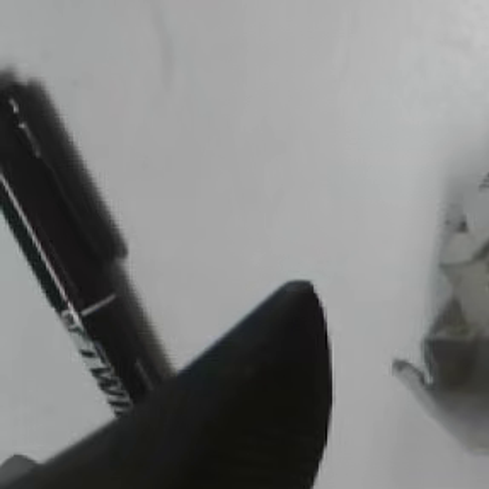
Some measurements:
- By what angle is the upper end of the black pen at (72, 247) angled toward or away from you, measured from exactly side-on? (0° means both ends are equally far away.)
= 4 degrees toward
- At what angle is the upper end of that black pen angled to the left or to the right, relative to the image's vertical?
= 22 degrees left
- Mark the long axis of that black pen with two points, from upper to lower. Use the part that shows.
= (4, 81) and (138, 406)
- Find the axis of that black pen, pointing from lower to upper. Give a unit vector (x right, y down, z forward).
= x=-0.34, y=-0.93, z=-0.13
